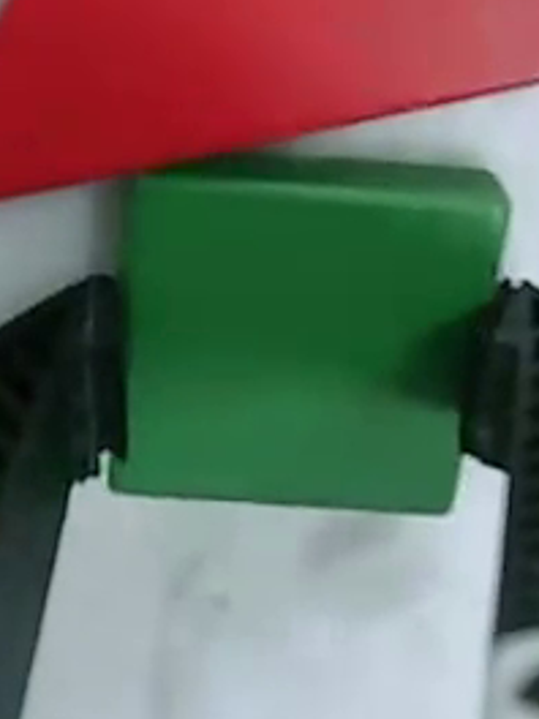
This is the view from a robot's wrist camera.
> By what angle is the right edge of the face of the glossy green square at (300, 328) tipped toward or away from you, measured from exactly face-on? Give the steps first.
Normal (right, down, forward): [0.01, 0.52, -0.85]
Result: 2 deg away
